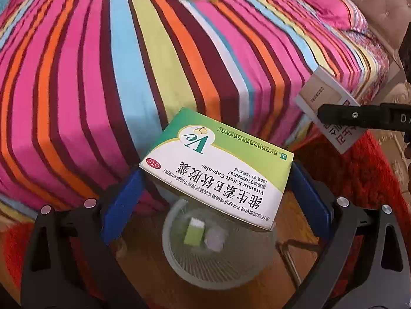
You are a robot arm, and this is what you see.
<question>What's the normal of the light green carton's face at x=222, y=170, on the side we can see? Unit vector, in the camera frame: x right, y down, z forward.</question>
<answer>x=0.05, y=-0.48, z=-0.88</answer>
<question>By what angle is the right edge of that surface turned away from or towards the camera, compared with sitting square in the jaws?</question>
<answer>Away by 5 deg</answer>
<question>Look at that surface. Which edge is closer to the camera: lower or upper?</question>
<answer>Lower</answer>
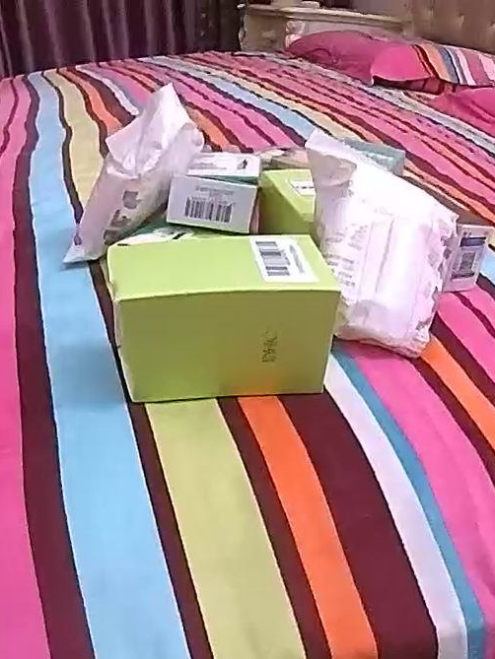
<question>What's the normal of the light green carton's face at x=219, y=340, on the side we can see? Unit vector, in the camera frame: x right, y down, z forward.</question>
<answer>x=0.15, y=0.55, z=-0.82</answer>
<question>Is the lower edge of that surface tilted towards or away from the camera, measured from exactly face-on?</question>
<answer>Away</answer>
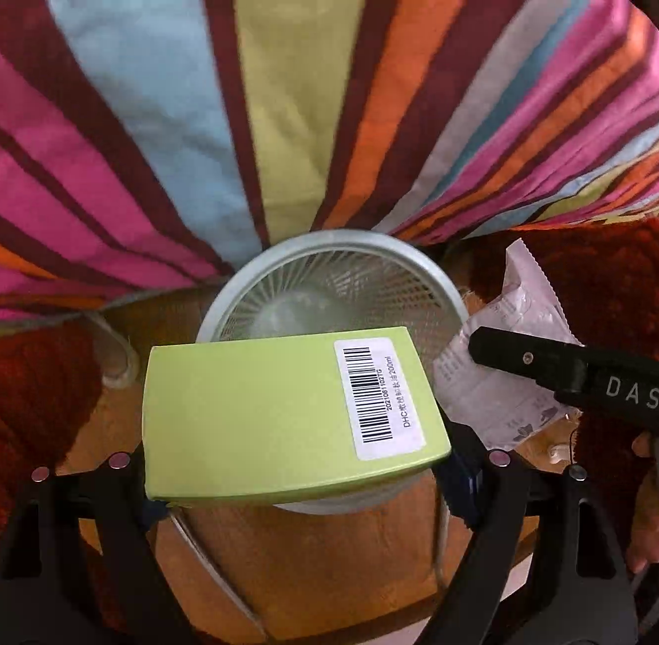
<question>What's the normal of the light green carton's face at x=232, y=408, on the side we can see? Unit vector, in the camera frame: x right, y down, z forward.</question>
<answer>x=0.11, y=-0.44, z=-0.89</answer>
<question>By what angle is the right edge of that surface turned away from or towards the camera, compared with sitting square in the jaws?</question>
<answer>Away by 2 deg</answer>
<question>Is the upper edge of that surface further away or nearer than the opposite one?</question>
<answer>Further away</answer>
